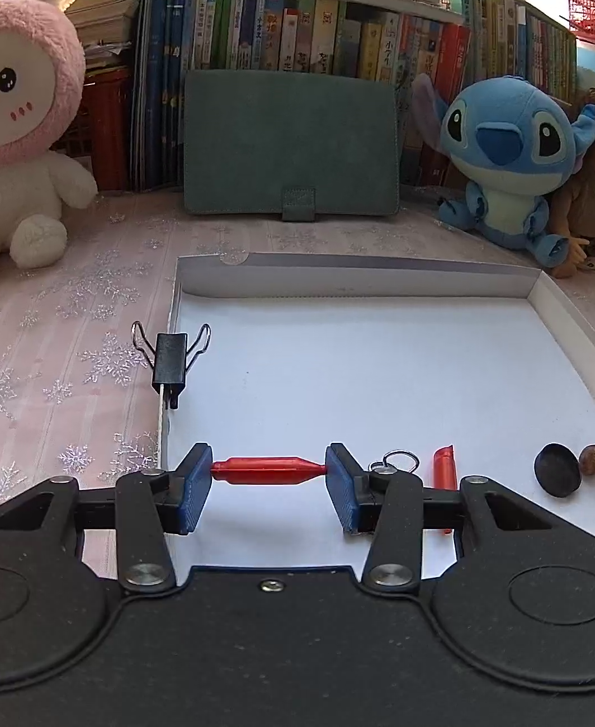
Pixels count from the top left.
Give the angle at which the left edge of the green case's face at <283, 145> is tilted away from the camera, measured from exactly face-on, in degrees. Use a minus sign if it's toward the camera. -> -11
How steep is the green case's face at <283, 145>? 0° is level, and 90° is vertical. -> 61 deg
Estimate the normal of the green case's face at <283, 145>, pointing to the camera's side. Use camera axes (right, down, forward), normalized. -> x=0.22, y=0.30, z=-0.93
